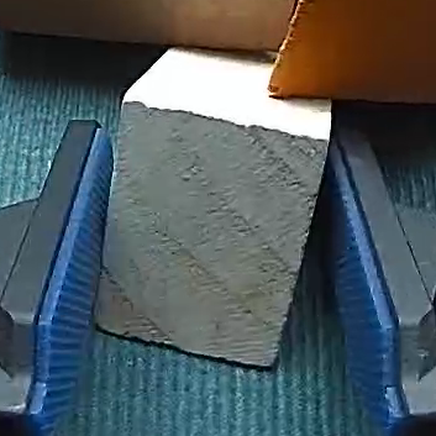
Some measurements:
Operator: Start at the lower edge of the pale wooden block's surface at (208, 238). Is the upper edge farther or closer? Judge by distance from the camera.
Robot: Closer
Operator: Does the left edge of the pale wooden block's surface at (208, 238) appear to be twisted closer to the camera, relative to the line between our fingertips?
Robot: No
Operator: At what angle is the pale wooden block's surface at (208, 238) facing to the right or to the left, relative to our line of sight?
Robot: 11 degrees left
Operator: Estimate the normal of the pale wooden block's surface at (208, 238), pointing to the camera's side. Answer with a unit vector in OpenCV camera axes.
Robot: x=-0.16, y=0.37, z=-0.92
